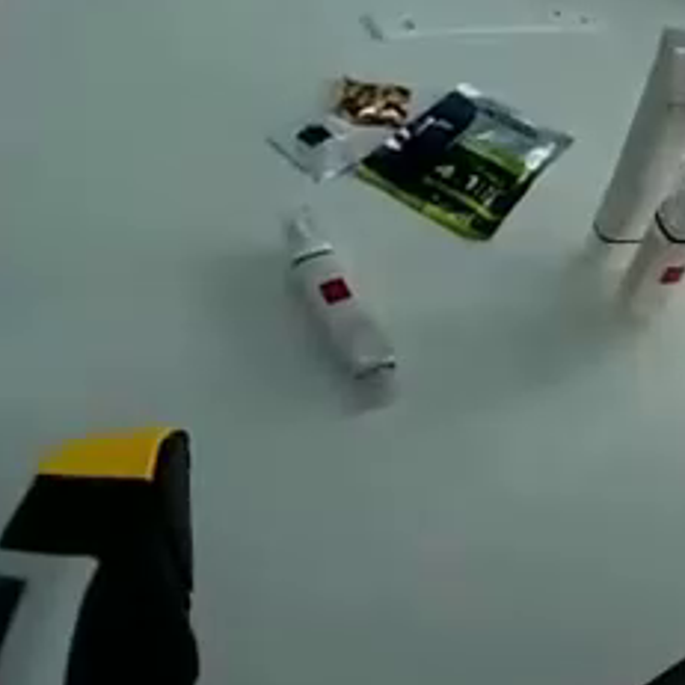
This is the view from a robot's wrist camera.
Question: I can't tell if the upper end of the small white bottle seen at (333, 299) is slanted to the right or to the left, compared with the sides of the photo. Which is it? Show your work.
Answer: Ends: upper (289, 214); lower (381, 382)
Result: Left

